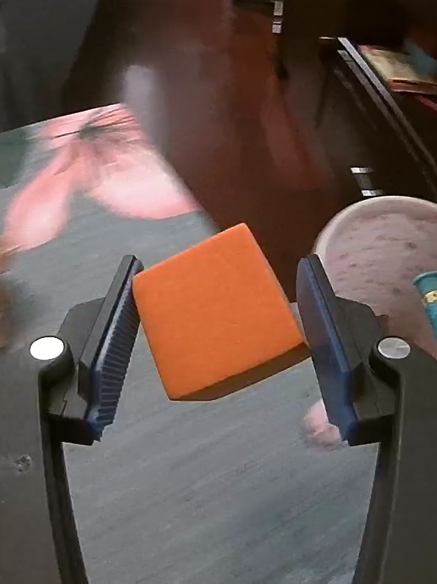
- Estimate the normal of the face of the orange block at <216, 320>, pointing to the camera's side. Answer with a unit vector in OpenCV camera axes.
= [-0.14, -0.37, -0.92]
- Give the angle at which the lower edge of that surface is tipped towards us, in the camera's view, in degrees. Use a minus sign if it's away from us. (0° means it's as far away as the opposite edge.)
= 18
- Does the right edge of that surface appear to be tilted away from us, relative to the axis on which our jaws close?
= No
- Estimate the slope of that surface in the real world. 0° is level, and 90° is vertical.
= 16 degrees
